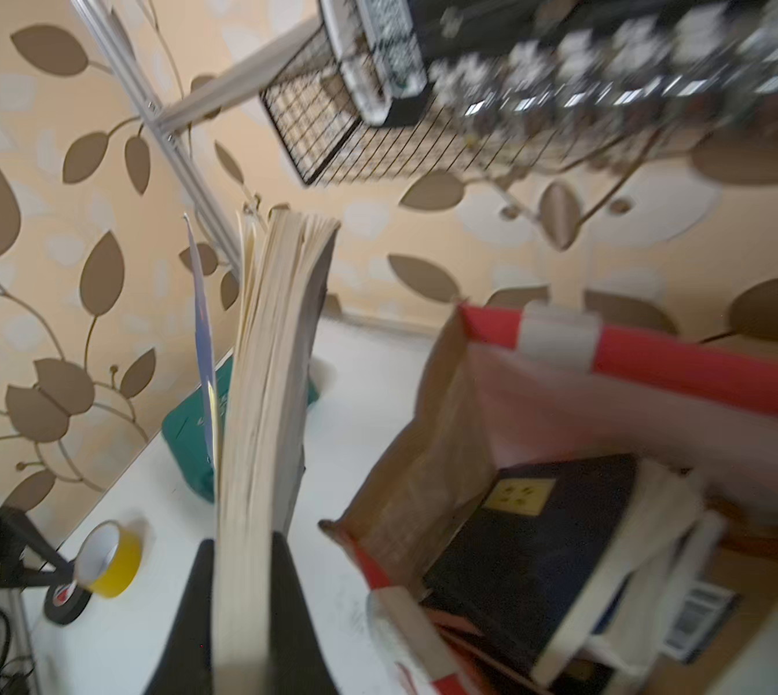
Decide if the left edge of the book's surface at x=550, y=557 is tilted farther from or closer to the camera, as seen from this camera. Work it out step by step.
Normal (right, down, forward): x=-0.69, y=-0.66, z=-0.30
Result: farther from the camera
